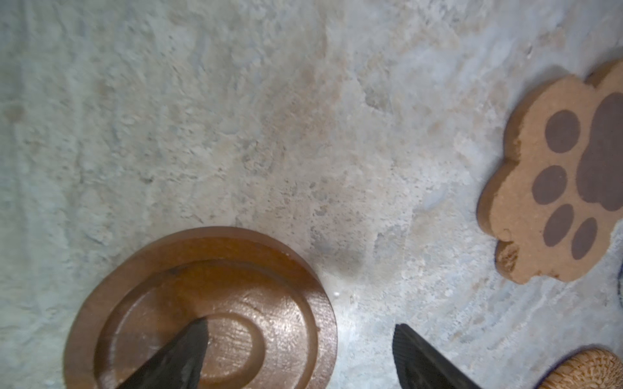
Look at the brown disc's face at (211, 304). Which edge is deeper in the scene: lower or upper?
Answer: The lower edge.
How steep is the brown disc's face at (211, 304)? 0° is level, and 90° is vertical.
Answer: 1 deg.
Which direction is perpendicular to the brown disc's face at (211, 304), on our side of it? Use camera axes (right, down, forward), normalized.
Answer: (0.23, 0.18, -0.95)
